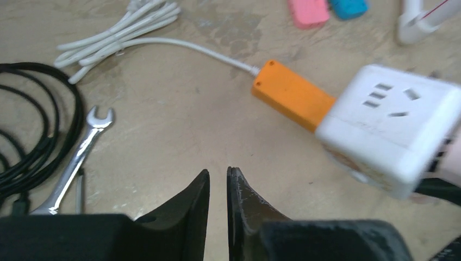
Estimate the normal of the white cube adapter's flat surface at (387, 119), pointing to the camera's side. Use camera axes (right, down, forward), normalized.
(-0.51, -0.43, -0.74)
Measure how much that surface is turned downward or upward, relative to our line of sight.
up by 28 degrees
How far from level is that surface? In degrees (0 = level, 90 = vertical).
41 degrees
